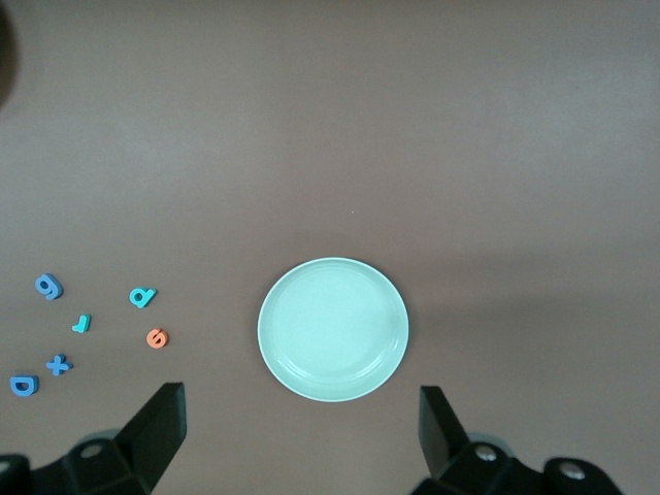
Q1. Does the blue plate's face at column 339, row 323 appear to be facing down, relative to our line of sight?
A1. Yep.

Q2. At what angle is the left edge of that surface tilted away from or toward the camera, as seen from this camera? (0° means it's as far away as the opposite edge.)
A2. 2 degrees toward the camera.

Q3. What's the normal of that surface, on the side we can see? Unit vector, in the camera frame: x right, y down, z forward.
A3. (0.01, 0.14, -0.99)

